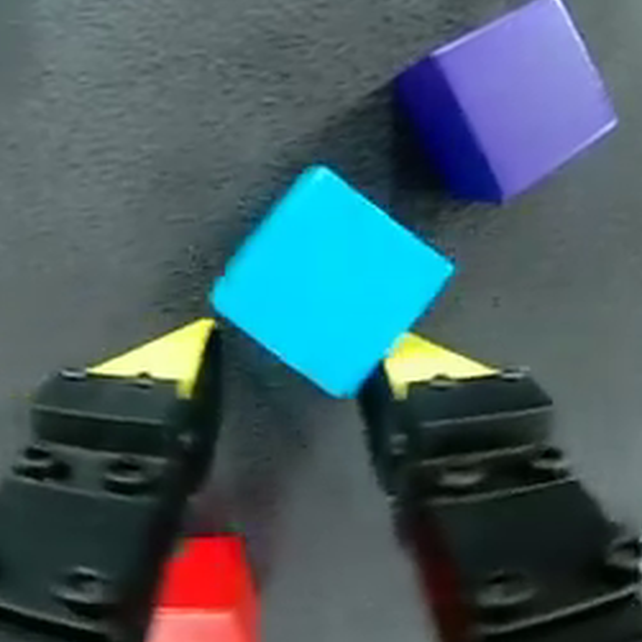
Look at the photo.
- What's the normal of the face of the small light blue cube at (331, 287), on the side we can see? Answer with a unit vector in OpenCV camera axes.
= [0.00, 0.26, -0.96]
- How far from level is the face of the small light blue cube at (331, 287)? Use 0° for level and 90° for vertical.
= 6°
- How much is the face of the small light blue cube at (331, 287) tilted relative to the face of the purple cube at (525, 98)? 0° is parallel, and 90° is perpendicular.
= 6°
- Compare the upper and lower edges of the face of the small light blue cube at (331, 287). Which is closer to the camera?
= Upper
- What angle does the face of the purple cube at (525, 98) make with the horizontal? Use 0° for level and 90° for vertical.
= 0°
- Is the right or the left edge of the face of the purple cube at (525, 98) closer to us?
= Left
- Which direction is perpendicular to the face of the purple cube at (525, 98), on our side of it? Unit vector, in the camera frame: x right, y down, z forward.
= [0.11, 0.27, -0.96]
